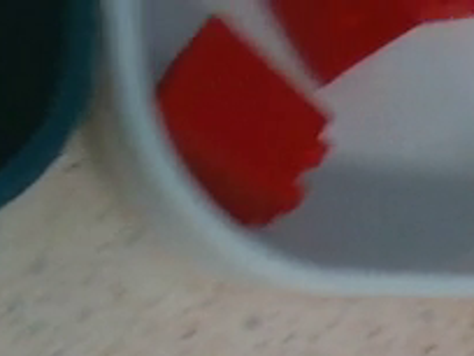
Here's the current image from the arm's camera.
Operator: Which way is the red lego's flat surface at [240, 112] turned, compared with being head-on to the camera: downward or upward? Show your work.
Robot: Normal (right, down, forward): [0.36, -0.21, -0.91]
Result: up
